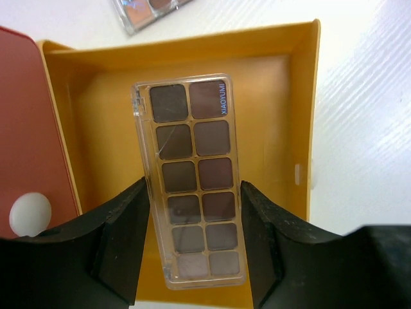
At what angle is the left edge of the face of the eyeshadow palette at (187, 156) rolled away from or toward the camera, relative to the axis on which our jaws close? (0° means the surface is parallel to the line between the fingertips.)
1° away
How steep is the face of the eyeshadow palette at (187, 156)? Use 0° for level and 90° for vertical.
9°
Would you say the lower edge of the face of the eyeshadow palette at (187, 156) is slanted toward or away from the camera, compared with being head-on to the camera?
away
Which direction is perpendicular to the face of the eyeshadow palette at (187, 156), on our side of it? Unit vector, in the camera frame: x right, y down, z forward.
x=-0.02, y=0.23, z=-0.97
